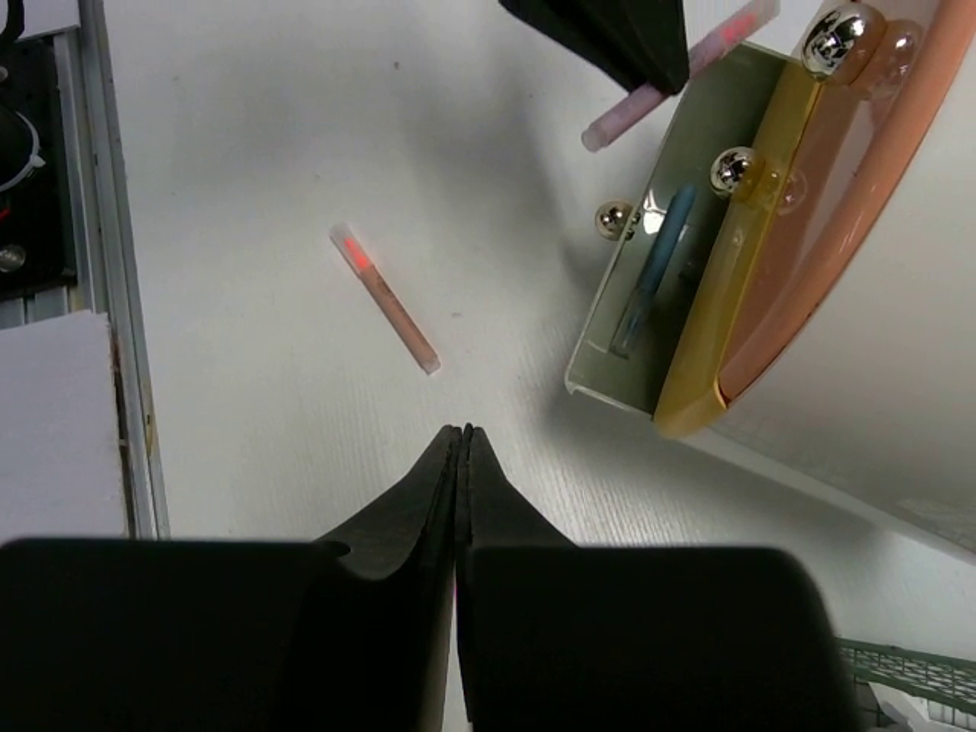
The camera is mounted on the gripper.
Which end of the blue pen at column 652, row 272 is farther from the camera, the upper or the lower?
The upper end.
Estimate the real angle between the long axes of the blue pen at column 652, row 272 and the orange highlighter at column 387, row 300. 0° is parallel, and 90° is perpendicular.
59°.
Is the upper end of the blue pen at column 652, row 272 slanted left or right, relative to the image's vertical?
Right.
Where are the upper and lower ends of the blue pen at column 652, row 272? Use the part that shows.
column 688, row 184 and column 618, row 355
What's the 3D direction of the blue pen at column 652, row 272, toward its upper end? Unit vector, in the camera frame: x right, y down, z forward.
[0.41, -0.90, 0.17]
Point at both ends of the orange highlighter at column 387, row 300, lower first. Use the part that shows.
column 435, row 371 and column 335, row 225
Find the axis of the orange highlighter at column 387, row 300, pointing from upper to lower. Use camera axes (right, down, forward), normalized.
[0.57, 0.79, -0.22]
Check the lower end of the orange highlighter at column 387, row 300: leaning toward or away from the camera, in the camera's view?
Toward the camera.
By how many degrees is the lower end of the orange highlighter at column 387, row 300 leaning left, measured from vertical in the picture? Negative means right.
-34
